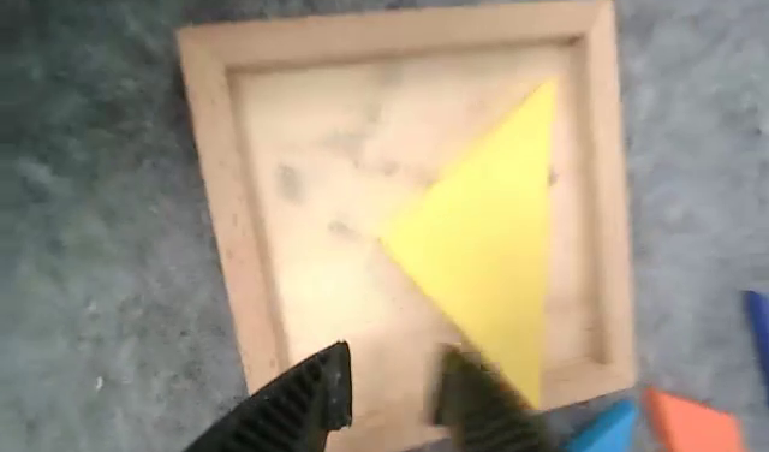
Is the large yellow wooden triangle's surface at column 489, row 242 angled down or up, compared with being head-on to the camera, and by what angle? 5 degrees down
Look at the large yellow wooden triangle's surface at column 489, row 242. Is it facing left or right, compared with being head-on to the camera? right
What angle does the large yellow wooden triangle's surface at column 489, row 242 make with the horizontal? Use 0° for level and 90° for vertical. 1 degree
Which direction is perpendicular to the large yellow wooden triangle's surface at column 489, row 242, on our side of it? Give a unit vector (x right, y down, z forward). x=0.24, y=0.05, z=-0.97
